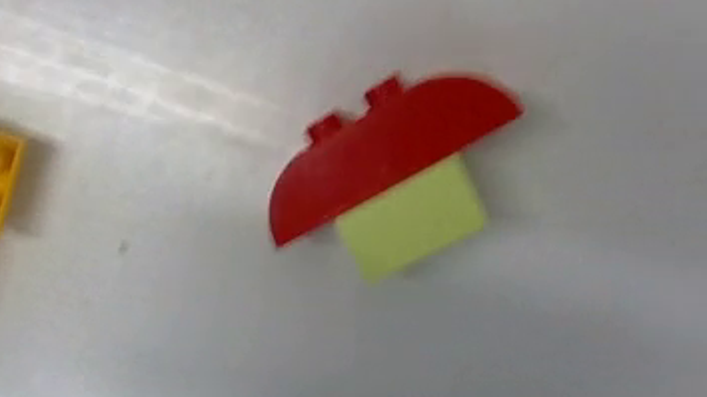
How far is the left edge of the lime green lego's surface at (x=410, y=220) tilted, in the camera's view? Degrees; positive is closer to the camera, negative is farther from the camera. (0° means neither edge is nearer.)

4

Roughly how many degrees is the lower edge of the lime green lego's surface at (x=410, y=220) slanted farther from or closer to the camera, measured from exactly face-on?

Farther by 7°

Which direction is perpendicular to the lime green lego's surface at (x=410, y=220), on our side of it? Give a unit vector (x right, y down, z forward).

x=0.01, y=0.09, z=-1.00

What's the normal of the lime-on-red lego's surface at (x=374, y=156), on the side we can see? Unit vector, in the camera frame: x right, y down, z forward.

x=-0.02, y=0.03, z=-1.00

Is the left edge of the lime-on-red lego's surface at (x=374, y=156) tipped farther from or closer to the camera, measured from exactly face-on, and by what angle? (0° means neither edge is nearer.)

0°

